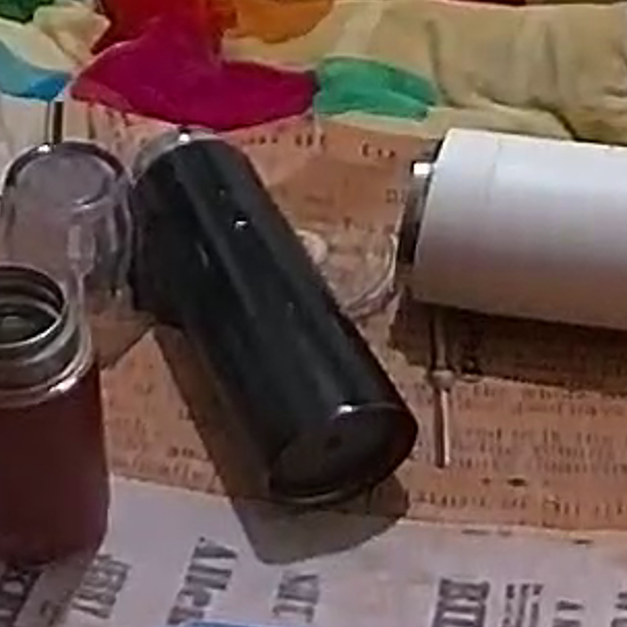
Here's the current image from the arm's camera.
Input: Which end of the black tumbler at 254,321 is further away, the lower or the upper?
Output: Upper
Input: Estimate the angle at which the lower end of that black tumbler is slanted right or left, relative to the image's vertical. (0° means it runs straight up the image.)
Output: Right by 32 degrees
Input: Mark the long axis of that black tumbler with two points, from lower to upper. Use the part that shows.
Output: 363,491 and 148,147
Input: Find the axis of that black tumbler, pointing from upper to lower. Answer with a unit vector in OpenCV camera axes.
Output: (0.42, 0.64, -0.64)
